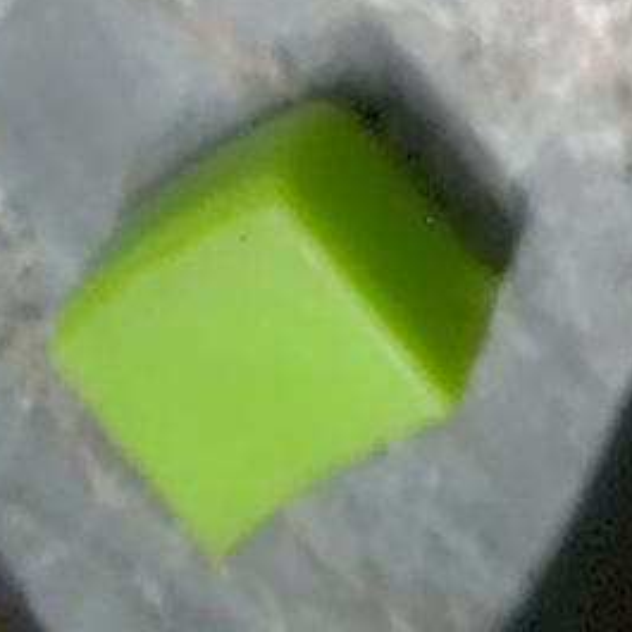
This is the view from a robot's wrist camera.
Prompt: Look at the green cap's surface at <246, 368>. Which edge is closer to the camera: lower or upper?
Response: the upper edge

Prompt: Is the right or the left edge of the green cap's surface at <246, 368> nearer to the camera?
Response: the right edge

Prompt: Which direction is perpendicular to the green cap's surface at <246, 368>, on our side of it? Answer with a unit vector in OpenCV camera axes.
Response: (-0.33, 0.67, -0.67)

